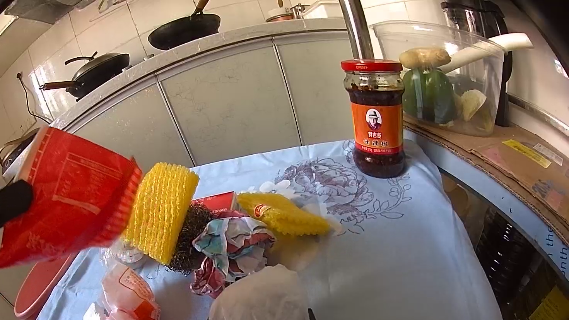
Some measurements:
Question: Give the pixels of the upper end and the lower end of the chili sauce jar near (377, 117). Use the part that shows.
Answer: (369, 59) and (380, 177)

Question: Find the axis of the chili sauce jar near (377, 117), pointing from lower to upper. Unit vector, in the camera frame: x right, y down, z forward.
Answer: x=-0.23, y=-0.88, z=-0.42

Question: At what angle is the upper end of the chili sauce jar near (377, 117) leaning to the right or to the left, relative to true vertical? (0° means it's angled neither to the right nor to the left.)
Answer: 1° left

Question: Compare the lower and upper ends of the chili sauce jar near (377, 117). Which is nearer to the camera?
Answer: Upper

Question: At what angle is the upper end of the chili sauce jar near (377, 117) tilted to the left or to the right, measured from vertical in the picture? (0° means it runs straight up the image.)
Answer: 5° left

